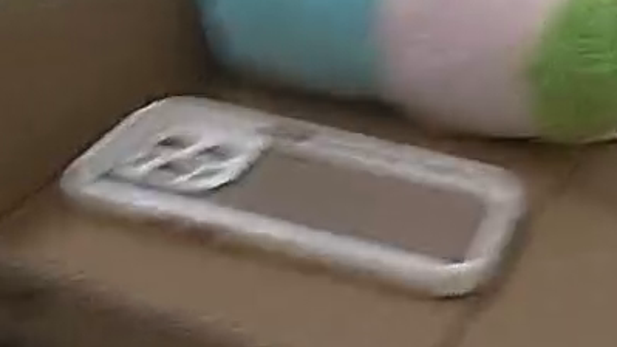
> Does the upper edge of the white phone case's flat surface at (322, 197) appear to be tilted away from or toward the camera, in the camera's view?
away
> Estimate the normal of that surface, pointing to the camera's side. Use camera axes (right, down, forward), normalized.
x=0.00, y=-0.87, z=-0.49
